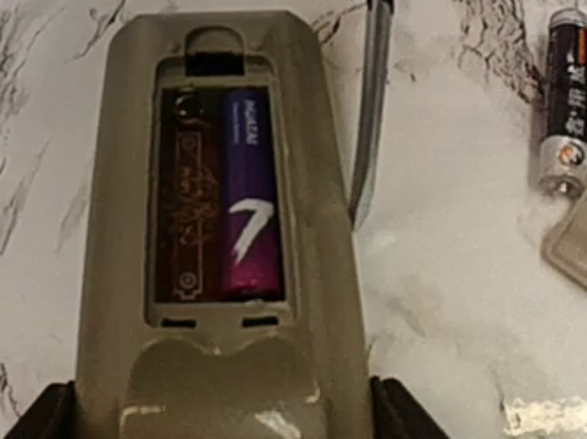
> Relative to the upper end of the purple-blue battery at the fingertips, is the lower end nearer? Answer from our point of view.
yes
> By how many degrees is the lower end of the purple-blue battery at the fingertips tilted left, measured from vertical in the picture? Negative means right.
-2
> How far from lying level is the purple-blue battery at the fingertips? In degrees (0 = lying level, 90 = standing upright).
3 degrees
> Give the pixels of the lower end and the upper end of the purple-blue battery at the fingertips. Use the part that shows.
column 254, row 298 and column 245, row 89
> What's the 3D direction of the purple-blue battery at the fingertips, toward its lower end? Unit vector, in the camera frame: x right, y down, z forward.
(0.08, 0.90, -0.43)
